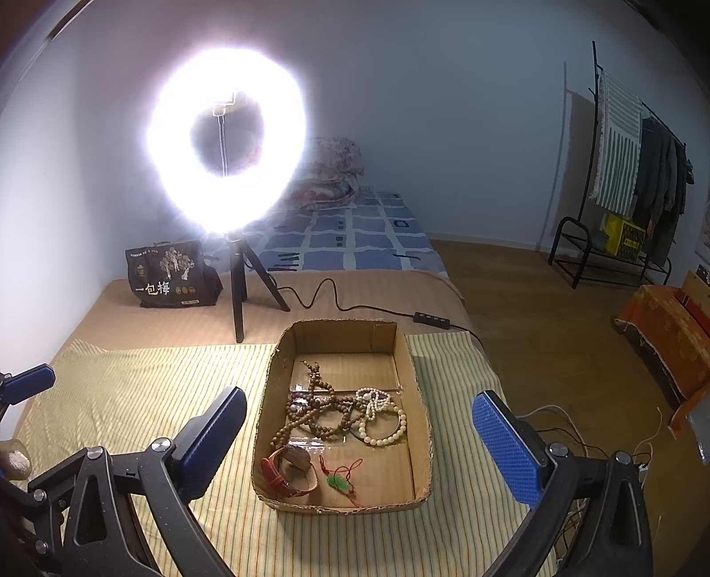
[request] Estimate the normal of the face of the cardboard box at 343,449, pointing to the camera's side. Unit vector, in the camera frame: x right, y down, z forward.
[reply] [0.01, -0.85, -0.53]
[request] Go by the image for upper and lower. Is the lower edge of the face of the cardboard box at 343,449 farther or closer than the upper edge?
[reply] closer
